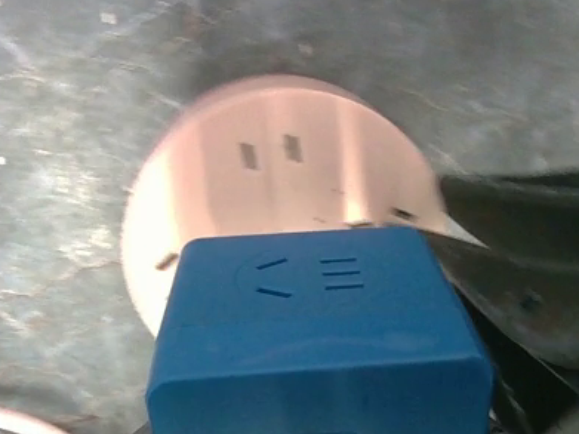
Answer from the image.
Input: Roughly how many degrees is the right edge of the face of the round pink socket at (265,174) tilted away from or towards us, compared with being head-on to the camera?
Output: Away by 1°
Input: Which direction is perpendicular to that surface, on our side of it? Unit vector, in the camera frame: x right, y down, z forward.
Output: x=0.05, y=0.03, z=-1.00
